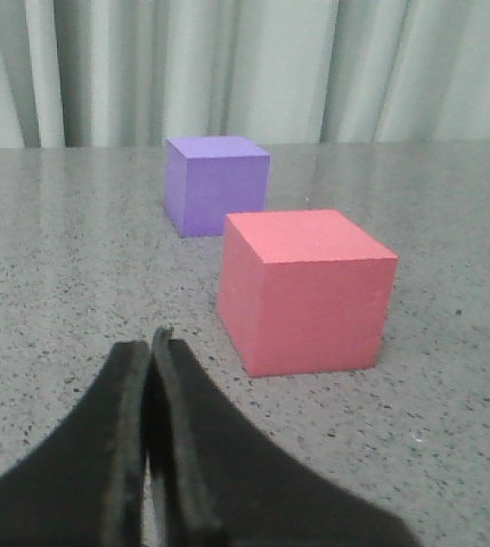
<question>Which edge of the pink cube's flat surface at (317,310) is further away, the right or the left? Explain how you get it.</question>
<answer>Normal (right, down, forward): x=0.30, y=0.43, z=-0.85
Result: Right</answer>
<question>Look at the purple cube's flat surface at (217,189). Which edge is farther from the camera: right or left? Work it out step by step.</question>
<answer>Normal (right, down, forward): x=0.34, y=0.44, z=-0.83
Result: Right</answer>
